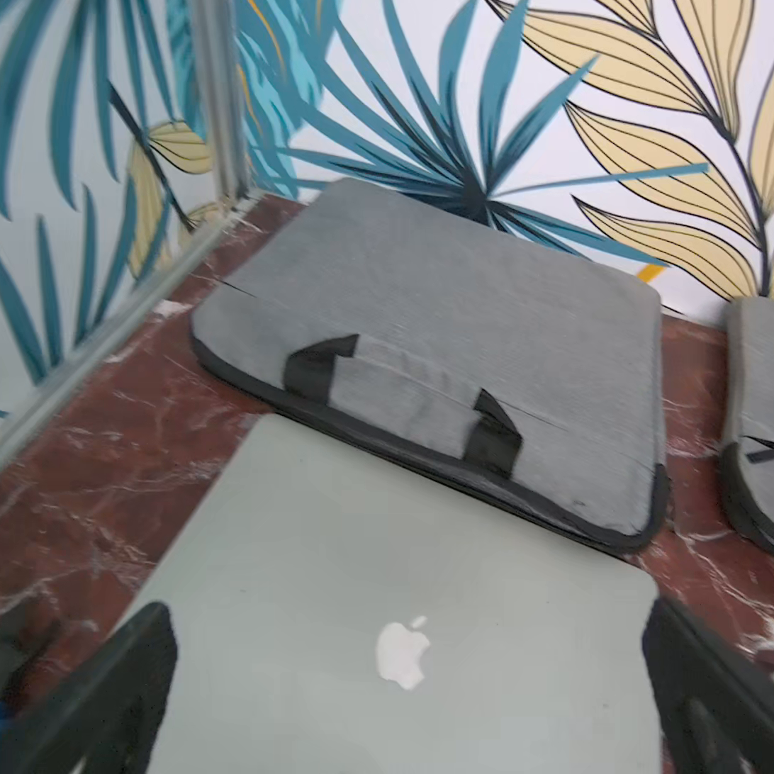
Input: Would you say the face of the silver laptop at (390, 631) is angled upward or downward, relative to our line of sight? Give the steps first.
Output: Normal (right, down, forward): [0.11, -0.64, -0.76]
Result: Upward
